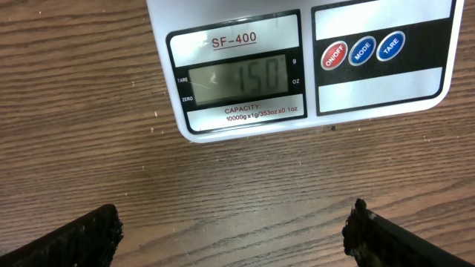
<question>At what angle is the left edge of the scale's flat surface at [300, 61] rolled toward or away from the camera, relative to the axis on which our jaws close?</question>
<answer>1 degree away from the camera</answer>
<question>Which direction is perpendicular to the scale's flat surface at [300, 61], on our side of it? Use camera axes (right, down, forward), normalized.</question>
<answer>x=-0.02, y=0.35, z=-0.94</answer>
